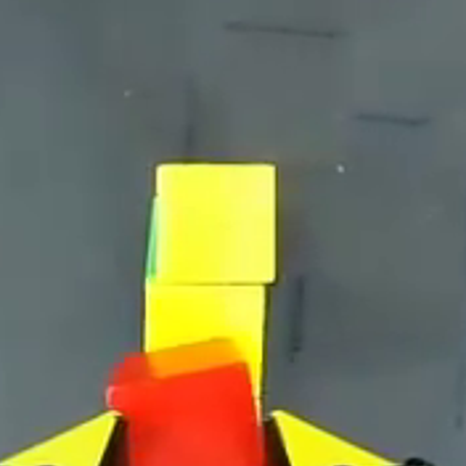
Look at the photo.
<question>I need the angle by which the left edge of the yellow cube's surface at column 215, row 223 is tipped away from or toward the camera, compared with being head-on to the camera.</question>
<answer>Toward by 3 deg.</answer>
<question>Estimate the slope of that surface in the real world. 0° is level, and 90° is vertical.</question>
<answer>1 deg.</answer>
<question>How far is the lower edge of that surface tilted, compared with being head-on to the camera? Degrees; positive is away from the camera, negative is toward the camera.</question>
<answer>0</answer>
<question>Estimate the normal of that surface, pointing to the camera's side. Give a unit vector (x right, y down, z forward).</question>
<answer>[0.09, 0.02, -1.00]</answer>
